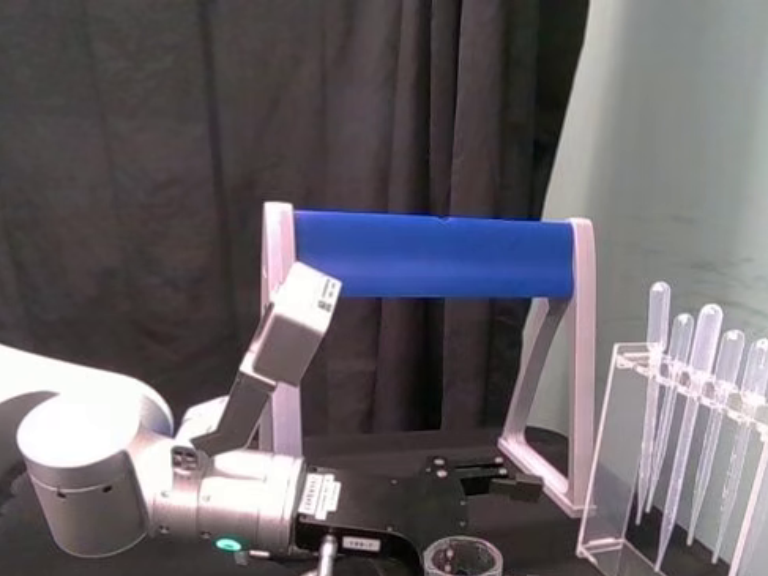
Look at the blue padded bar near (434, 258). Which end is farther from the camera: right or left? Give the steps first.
Ends: right (575, 264); left (294, 252)
Axis, left to right (right, down, forward): (0.96, 0.02, 0.29)
Result: right
